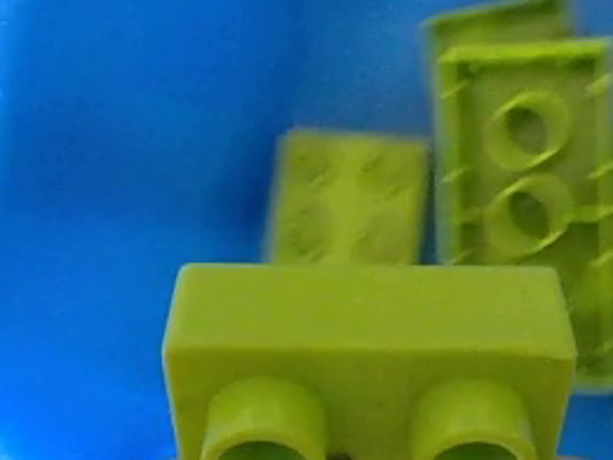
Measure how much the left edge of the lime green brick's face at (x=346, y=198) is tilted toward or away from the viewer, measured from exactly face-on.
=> Away from the viewer by 16 degrees.
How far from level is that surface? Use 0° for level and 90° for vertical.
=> 5 degrees.
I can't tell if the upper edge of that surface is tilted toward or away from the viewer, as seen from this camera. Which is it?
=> Away from the viewer.
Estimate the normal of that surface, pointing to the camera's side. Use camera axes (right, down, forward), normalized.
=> [-0.31, -0.11, -0.94]
